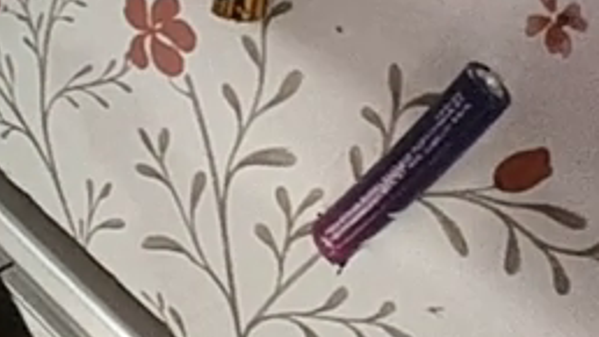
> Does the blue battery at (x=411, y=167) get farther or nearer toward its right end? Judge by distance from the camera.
Nearer
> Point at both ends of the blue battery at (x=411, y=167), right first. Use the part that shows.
(x=499, y=78) and (x=317, y=249)
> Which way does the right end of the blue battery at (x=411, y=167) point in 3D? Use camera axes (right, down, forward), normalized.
x=0.64, y=-0.59, z=-0.50
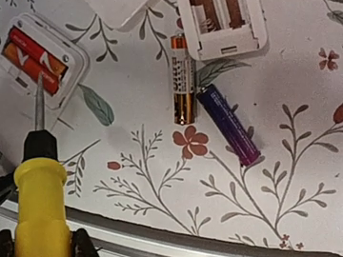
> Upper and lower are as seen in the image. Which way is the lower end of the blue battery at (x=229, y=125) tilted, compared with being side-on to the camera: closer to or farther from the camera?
Farther from the camera
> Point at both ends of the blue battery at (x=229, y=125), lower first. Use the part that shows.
(x=253, y=163) and (x=204, y=87)
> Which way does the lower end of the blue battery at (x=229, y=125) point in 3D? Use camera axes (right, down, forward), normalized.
x=0.57, y=0.81, z=0.10
